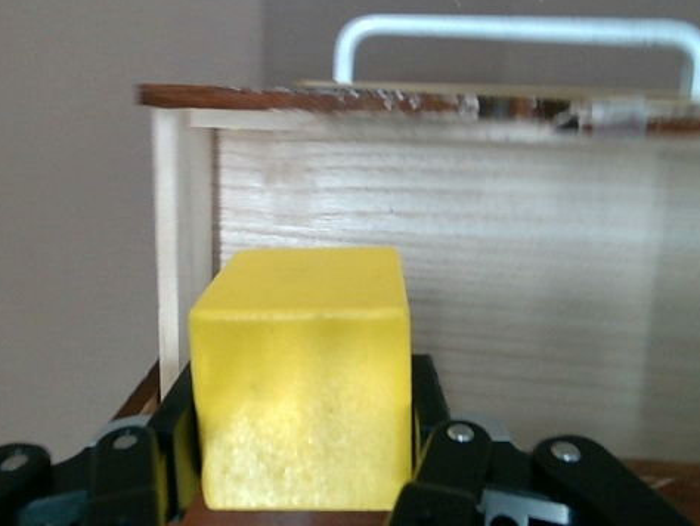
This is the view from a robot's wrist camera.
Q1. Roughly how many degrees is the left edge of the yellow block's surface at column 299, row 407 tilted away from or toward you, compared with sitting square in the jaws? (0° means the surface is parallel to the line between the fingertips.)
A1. 2° away from me.

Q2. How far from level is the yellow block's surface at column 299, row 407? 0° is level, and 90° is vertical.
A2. 8°.

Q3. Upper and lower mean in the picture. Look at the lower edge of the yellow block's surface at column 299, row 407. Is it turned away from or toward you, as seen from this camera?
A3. Away from me.

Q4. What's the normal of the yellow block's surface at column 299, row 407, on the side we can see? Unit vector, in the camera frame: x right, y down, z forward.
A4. [-0.01, 0.22, -0.98]

